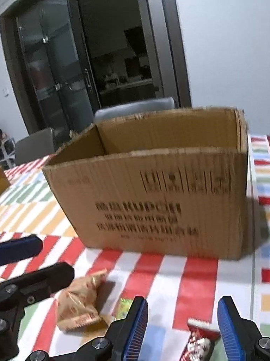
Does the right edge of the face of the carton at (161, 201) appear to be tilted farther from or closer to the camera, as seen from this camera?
Closer to the camera.
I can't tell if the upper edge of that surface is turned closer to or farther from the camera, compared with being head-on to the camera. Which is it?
Closer to the camera.
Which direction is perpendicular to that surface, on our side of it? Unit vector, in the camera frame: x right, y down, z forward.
[-0.36, 0.57, -0.74]
